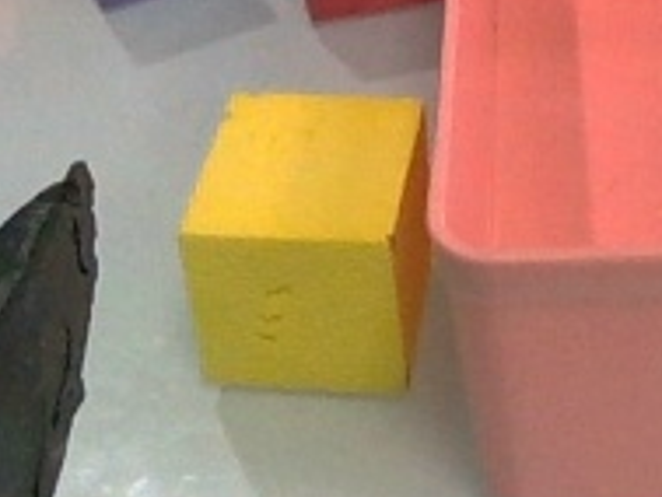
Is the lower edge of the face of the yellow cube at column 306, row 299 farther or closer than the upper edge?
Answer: Farther.
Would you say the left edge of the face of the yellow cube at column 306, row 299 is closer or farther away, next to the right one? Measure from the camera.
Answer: Farther away.
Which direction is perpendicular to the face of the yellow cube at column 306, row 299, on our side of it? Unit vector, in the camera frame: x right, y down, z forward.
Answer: [-0.22, 0.71, -0.67]
